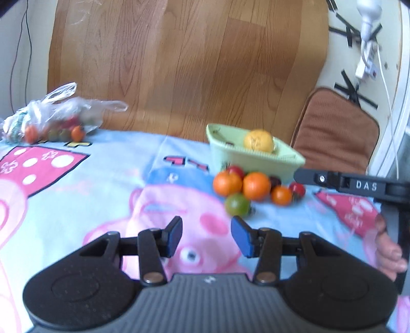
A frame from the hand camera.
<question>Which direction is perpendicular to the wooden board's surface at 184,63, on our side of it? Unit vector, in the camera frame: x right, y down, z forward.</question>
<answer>x=-0.02, y=0.51, z=-0.86</answer>
